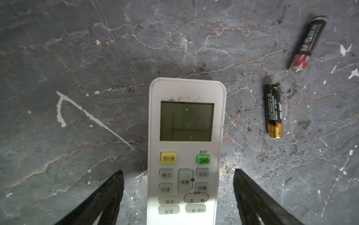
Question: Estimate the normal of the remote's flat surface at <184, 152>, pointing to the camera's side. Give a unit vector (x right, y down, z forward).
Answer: (0.10, 0.17, -0.98)

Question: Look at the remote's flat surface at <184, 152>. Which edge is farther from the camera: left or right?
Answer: Right

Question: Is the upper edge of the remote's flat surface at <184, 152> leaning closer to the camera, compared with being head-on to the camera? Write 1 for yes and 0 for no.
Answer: 1

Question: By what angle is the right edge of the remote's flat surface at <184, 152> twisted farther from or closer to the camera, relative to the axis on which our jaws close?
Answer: 5° farther

